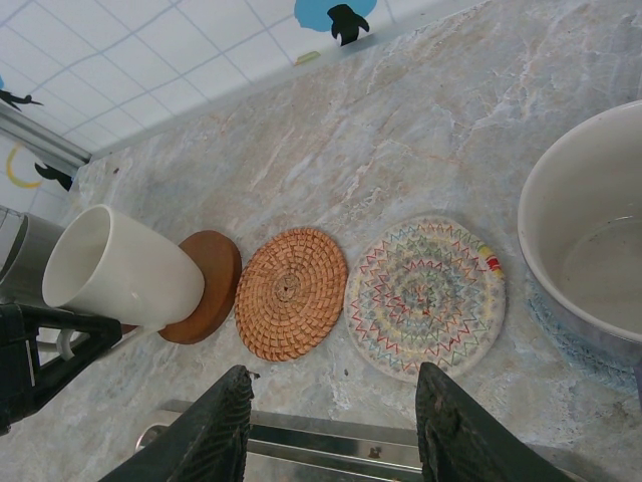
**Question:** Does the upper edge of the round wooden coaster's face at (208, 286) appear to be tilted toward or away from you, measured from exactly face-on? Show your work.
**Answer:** Normal (right, down, forward): [-0.53, -0.39, -0.75]
Result: Away.

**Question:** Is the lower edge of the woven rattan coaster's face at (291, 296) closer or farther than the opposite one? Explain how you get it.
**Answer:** Normal (right, down, forward): [-0.53, -0.39, -0.76]
Result: Closer.

